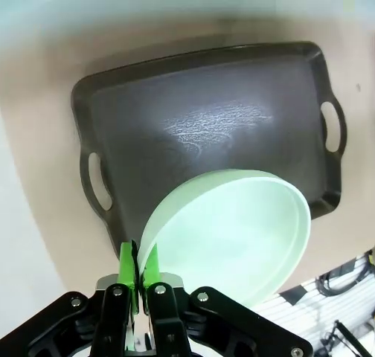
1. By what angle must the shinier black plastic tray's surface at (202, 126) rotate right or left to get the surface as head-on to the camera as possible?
turn it 13 deg left
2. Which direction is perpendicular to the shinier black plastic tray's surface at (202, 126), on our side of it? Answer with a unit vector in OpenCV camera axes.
(0.17, 0.21, -0.96)
